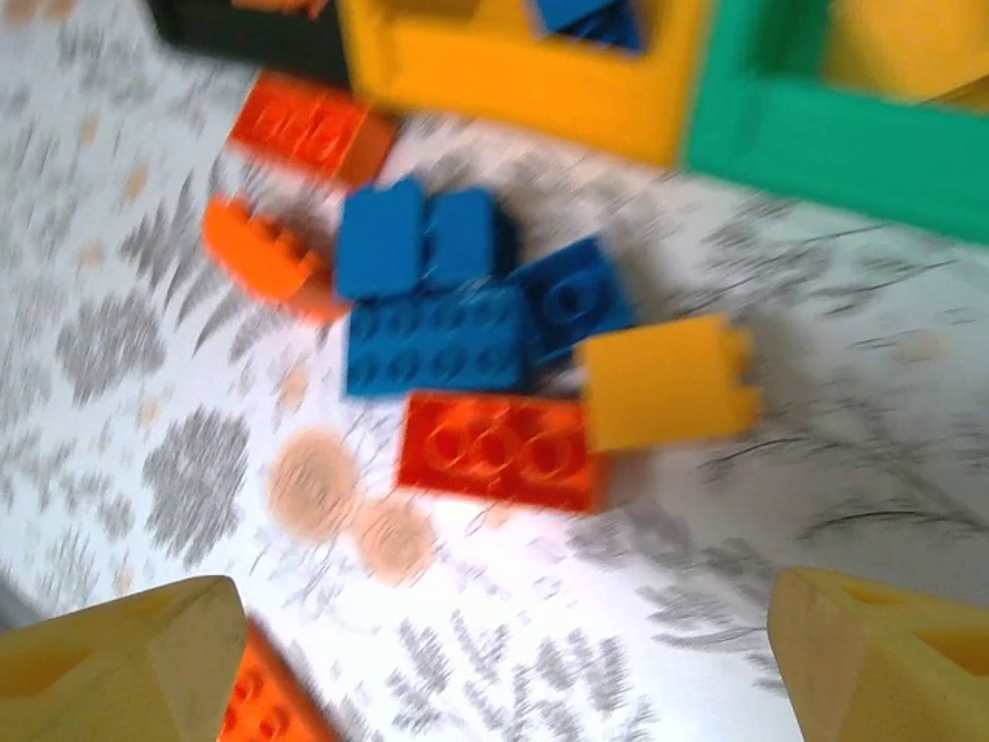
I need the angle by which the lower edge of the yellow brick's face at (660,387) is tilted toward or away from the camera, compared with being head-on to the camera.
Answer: toward by 10°
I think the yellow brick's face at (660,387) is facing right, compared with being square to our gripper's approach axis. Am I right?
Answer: no
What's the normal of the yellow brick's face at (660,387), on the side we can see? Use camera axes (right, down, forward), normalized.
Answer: (-0.35, -0.20, -0.92)
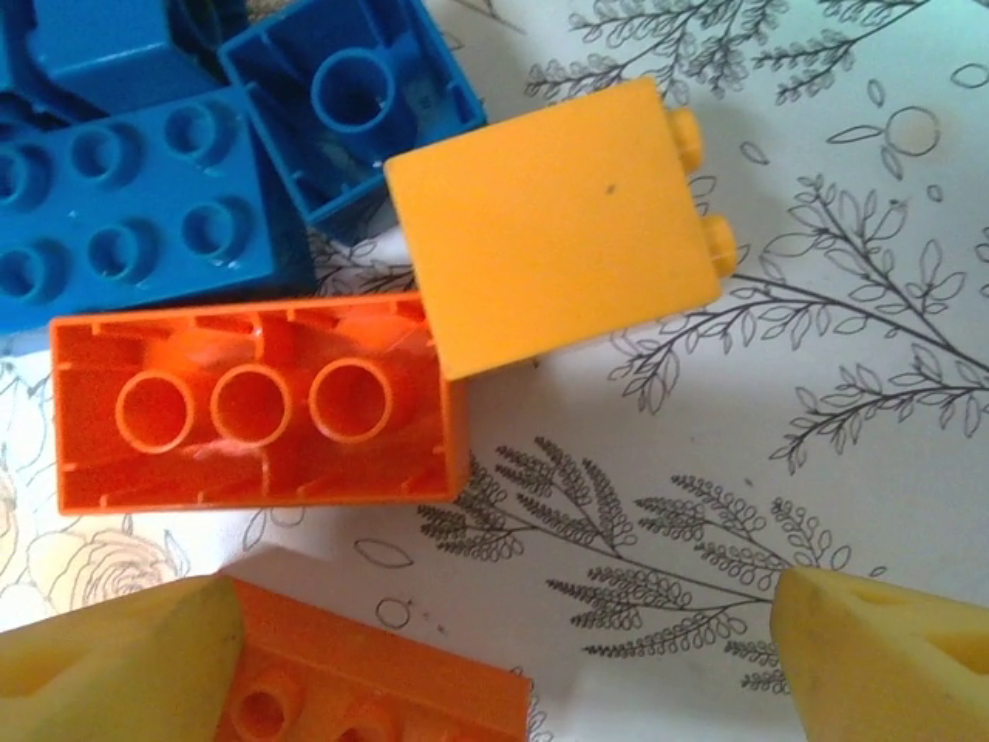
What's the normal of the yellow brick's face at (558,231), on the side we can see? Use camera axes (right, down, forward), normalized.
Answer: (-0.08, -0.01, -1.00)
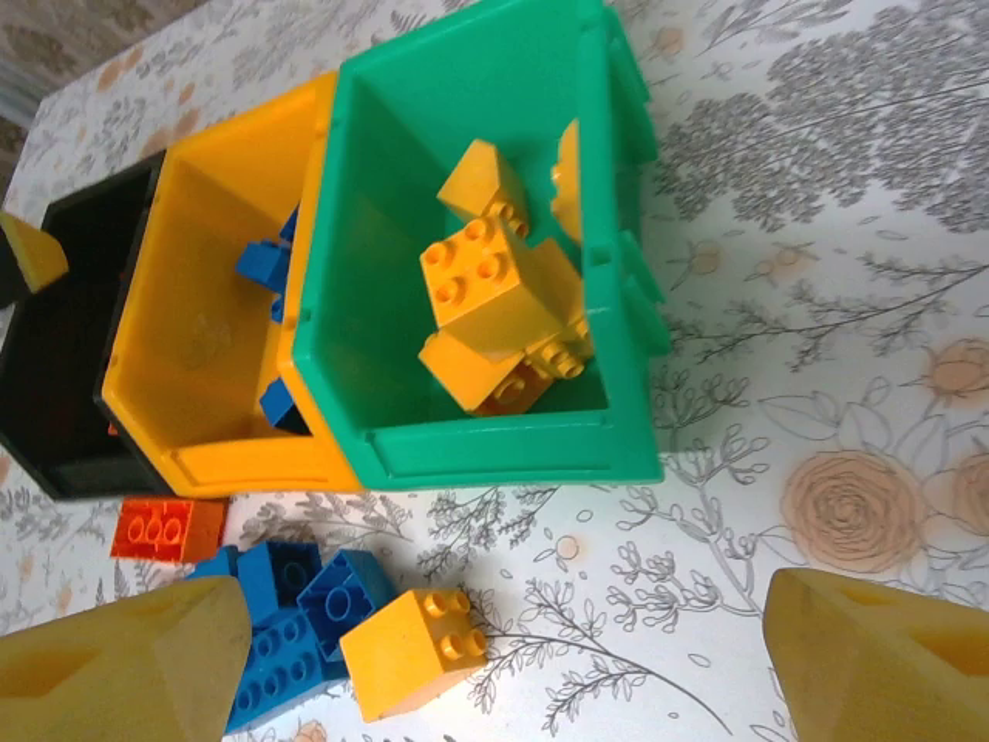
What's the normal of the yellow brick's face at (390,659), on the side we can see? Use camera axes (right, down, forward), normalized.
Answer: (-0.48, -0.30, -0.83)
